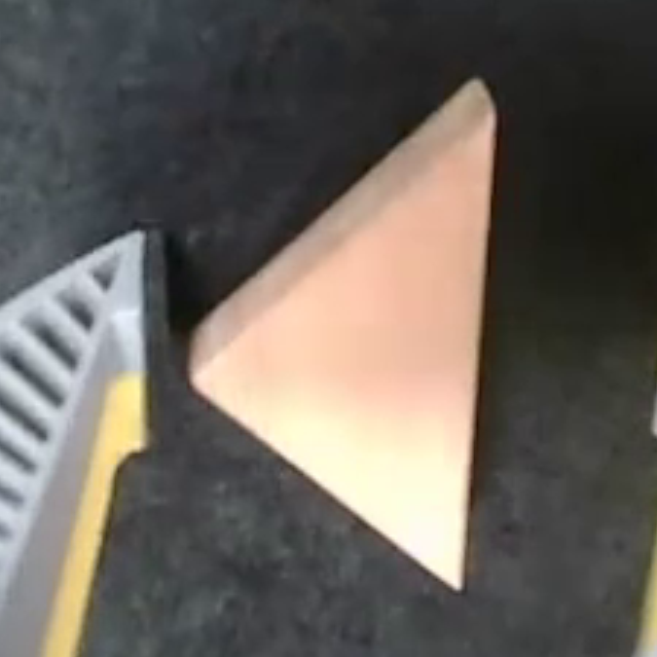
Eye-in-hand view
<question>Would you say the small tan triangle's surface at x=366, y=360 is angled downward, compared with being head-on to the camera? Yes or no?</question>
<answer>yes</answer>
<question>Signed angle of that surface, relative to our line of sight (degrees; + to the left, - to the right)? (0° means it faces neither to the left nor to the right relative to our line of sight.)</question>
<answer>-12</answer>
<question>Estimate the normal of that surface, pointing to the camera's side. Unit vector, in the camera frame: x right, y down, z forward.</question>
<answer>x=0.14, y=0.59, z=-0.79</answer>
